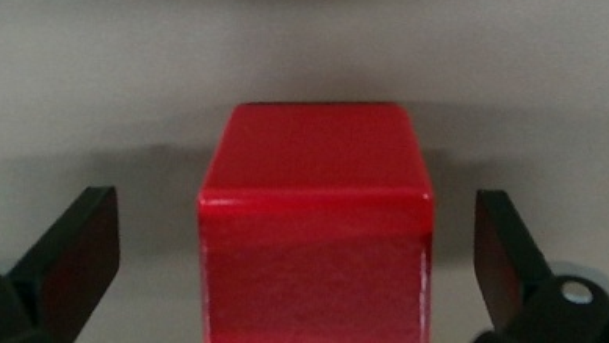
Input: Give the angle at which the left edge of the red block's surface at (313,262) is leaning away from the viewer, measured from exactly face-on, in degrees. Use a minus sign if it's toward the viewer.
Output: 0
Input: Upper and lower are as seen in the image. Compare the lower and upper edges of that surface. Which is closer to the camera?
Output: the upper edge
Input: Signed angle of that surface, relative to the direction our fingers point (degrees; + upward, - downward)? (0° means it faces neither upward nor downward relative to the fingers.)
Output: -4
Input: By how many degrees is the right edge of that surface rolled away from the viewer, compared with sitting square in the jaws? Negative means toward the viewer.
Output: 1
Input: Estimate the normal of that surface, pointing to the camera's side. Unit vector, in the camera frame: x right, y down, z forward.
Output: (-0.02, 0.46, -0.89)
